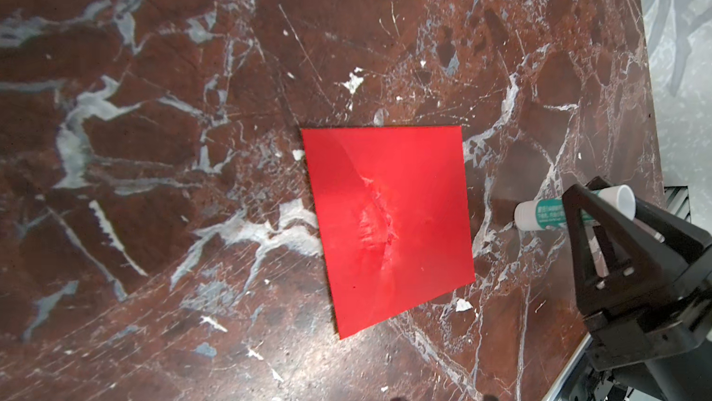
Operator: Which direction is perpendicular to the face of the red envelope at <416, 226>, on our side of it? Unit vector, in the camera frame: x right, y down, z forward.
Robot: x=0.42, y=-0.02, z=-0.91
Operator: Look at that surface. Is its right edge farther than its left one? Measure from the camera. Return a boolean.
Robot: true
